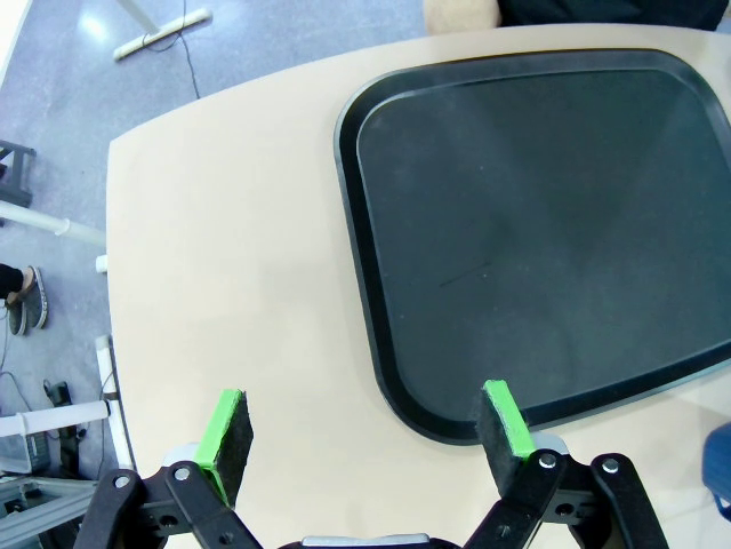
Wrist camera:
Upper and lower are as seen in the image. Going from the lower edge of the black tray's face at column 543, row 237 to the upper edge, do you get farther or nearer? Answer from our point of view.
farther

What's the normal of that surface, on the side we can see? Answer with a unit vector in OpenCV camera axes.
[-0.13, -0.14, -0.98]

